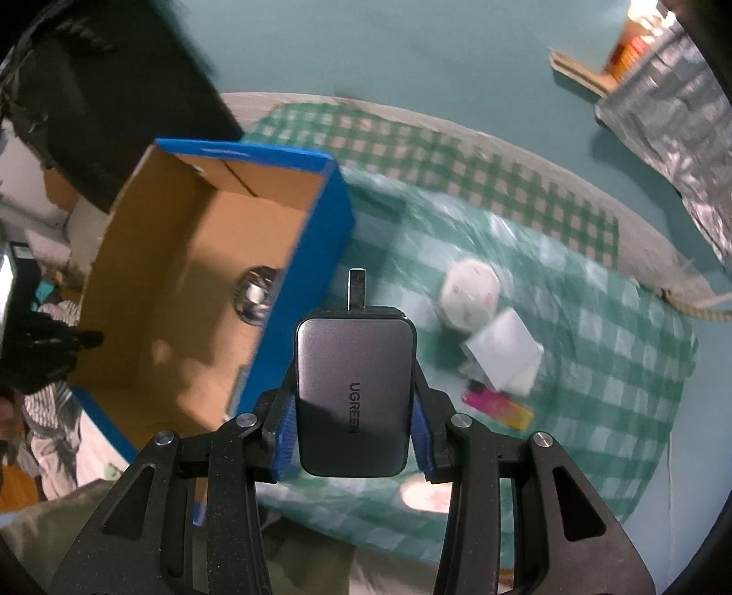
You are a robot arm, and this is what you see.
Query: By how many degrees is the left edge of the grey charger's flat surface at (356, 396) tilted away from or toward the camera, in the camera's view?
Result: 3 degrees away from the camera
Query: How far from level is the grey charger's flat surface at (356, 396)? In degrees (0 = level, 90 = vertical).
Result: 14 degrees
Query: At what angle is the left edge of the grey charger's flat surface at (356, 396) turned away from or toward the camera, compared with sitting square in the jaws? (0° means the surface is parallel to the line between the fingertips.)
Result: 3 degrees away from the camera
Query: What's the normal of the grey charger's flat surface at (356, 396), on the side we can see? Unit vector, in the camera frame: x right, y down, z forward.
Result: x=-0.01, y=0.05, z=-1.00
